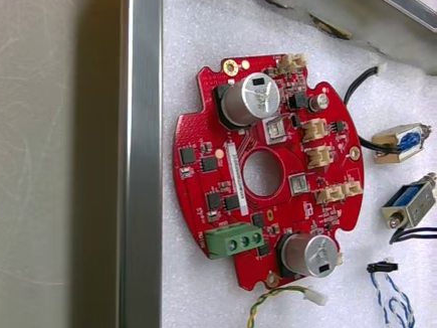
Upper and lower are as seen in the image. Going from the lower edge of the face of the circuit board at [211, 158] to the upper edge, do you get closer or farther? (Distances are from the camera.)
farther
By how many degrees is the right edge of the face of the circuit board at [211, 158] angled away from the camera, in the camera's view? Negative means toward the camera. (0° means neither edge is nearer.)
33
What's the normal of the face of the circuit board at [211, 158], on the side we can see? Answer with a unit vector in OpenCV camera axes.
(0.56, -0.13, -0.82)
